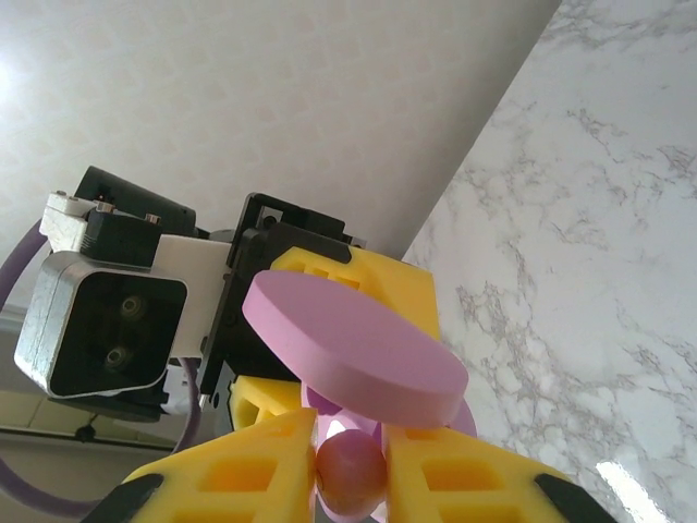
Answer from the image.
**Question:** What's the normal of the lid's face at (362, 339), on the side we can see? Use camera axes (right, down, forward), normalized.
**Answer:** (0.32, -0.91, -0.26)

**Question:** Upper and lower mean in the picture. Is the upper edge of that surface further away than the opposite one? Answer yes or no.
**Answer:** Yes

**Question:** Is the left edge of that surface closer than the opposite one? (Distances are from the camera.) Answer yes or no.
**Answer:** Yes

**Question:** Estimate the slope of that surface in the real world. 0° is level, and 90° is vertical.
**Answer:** 84°

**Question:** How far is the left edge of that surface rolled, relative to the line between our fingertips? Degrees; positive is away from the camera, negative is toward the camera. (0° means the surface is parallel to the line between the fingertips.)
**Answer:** -19

